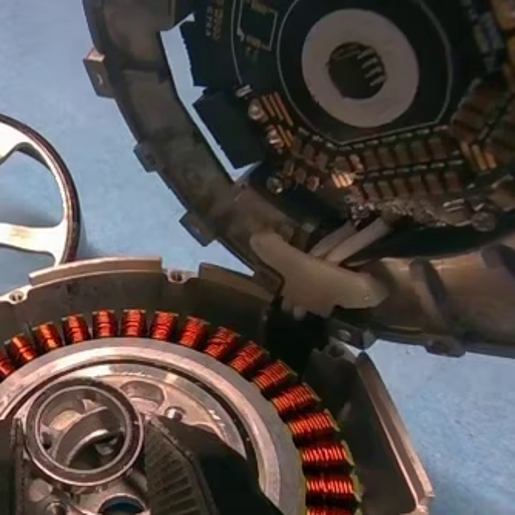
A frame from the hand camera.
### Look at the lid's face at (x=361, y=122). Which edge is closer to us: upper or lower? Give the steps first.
Normal (right, down, forward): x=-0.62, y=0.60, z=-0.50
Result: upper

